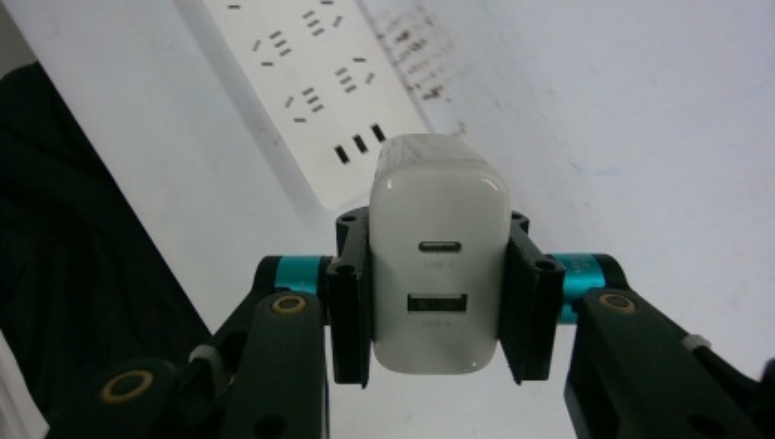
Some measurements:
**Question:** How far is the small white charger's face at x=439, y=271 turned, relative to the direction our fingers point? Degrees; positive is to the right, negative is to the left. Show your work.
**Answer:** Normal (right, down, forward): (-0.01, 0.30, -0.95)
Fingers: (-0.01, -0.31, 0.95)
Result: -1

